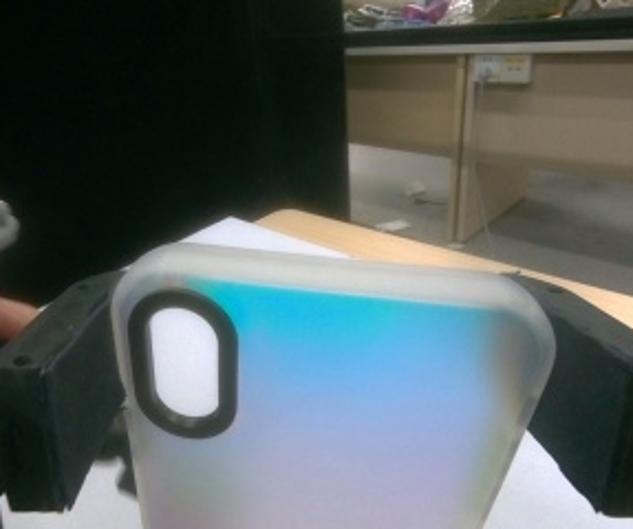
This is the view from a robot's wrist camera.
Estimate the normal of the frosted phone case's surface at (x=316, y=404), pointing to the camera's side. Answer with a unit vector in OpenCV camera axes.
(0.01, 0.39, -0.92)
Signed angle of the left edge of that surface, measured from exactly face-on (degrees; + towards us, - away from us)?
0
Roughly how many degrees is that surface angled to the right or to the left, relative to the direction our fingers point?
To the left by 5 degrees.
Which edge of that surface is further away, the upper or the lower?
The lower edge.
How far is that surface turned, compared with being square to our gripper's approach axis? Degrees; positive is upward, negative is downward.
-5
